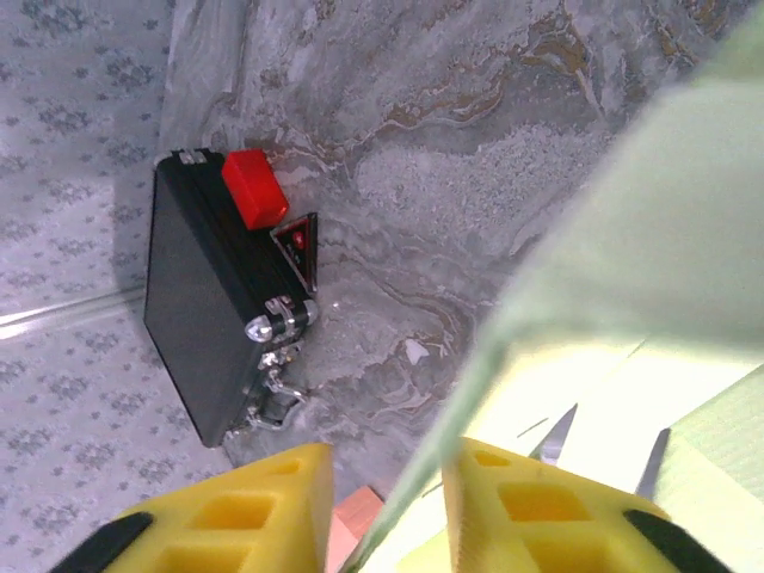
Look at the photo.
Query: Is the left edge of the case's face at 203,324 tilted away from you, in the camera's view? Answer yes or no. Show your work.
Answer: Normal (right, down, forward): [-0.73, 0.27, -0.63]
Result: yes
